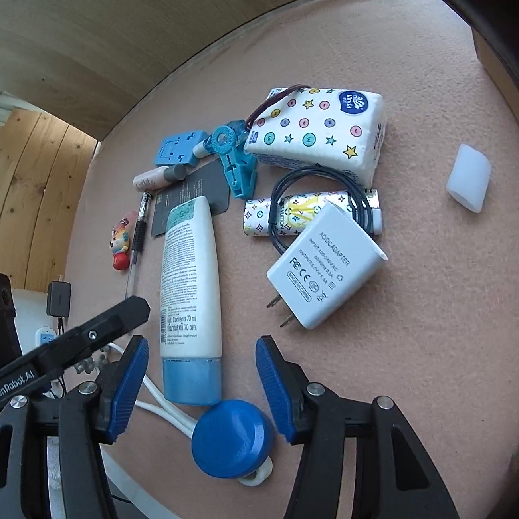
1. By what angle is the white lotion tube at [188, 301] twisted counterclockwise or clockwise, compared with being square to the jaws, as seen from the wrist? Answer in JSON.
{"direction": "counterclockwise", "degrees": 3}
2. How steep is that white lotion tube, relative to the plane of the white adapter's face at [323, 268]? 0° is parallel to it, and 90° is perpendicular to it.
14 degrees
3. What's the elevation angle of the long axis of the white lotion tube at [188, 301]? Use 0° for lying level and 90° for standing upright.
3 degrees
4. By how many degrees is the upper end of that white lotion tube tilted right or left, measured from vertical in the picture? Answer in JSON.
{"direction": "left", "degrees": 2}
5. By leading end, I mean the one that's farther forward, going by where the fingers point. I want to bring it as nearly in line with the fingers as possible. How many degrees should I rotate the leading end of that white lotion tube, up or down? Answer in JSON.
{"turn": "down", "degrees": 57}
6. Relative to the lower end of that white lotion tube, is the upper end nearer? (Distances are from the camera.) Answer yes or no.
no
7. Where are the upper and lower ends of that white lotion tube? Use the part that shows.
[186, 196] and [192, 405]
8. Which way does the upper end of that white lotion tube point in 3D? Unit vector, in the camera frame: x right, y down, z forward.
[-0.12, -0.93, 0.36]
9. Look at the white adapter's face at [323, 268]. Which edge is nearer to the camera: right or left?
right
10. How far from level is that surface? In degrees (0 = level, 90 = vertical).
13 degrees
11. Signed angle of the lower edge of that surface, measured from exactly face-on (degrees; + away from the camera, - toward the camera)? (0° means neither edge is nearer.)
2
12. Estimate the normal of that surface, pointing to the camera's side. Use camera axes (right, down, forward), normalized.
[-0.57, 0.01, -0.82]
